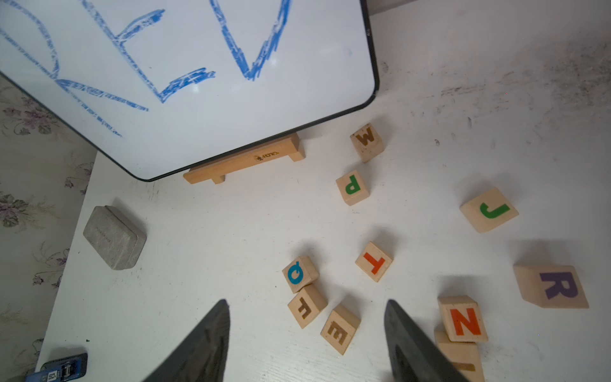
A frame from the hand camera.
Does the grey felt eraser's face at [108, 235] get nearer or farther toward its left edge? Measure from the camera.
Farther
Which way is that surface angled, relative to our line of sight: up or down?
Up
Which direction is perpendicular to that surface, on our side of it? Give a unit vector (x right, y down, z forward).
(-0.36, -0.26, -0.90)
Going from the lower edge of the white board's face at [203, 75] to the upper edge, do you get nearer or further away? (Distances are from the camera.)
Nearer
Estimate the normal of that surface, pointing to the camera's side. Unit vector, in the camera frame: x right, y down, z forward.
(-0.06, 0.77, -0.63)
